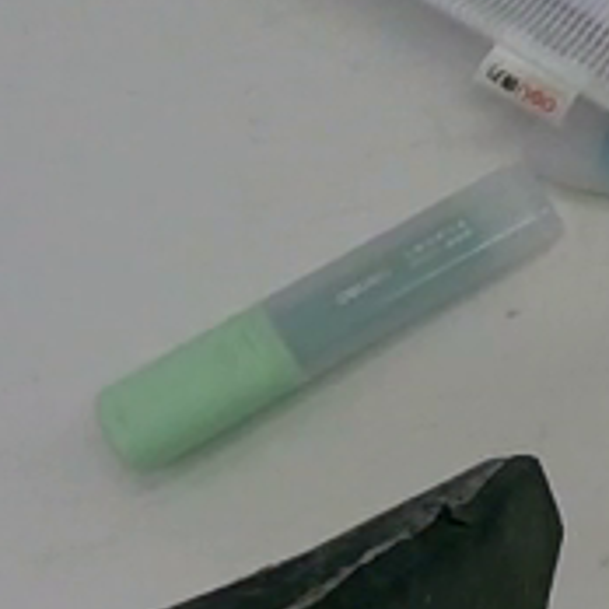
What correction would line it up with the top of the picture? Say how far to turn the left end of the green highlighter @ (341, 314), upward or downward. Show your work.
Ends: left (109, 442); right (549, 199)
Result: turn it 29 deg up
